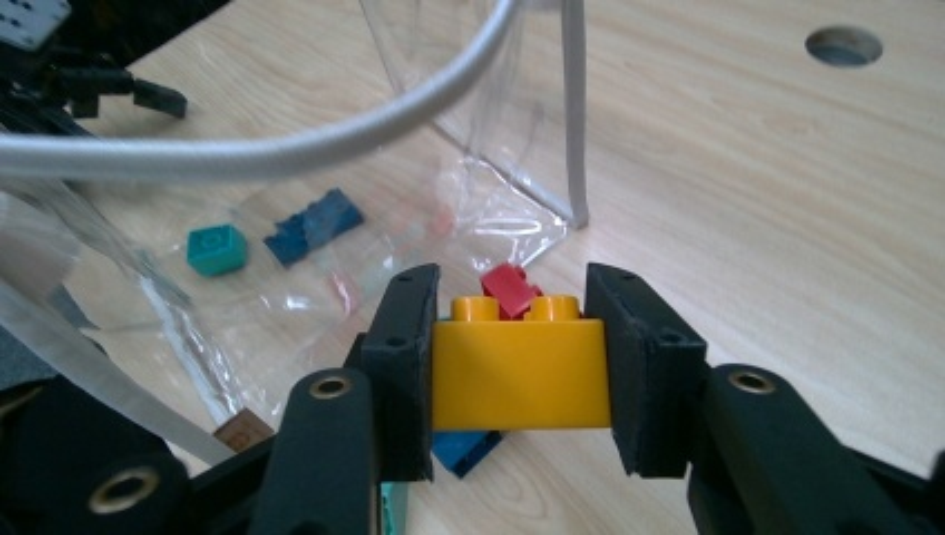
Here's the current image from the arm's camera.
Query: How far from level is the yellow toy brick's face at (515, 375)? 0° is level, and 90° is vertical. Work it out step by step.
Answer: Normal (right, down, forward): x=-0.02, y=-0.21, z=-0.98
Up: x=-0.15, y=-0.52, z=-0.84
Result: 21 deg.
